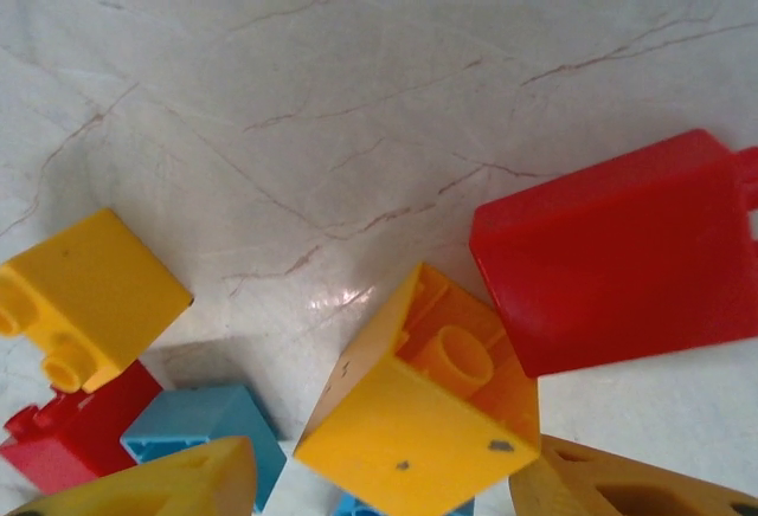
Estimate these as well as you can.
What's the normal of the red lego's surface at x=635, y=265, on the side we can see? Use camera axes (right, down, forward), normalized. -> x=-0.25, y=0.39, z=-0.88
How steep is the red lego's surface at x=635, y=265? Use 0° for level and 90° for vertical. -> 6 deg
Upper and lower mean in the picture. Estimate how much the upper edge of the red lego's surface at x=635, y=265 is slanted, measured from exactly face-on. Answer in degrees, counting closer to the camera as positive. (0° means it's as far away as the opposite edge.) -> 25
